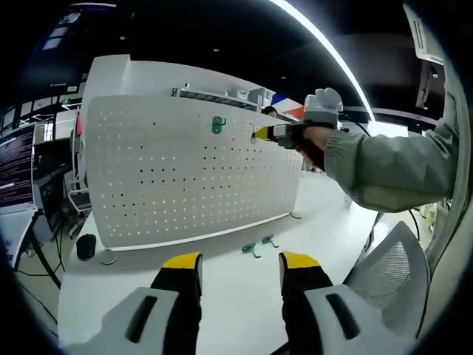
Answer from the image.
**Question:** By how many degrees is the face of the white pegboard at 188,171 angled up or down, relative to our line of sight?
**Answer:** 11° down

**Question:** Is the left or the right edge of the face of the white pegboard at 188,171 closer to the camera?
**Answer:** The left edge

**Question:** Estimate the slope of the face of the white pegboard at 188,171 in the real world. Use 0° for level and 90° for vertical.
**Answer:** 90°

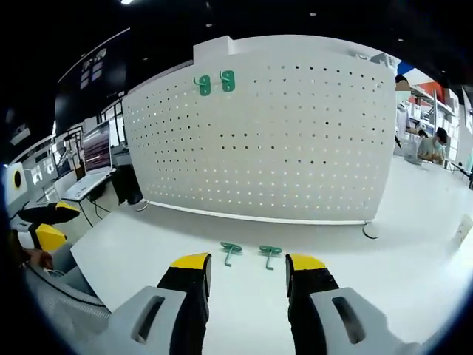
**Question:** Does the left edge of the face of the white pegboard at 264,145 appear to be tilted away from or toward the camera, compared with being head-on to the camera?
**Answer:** Away from the camera

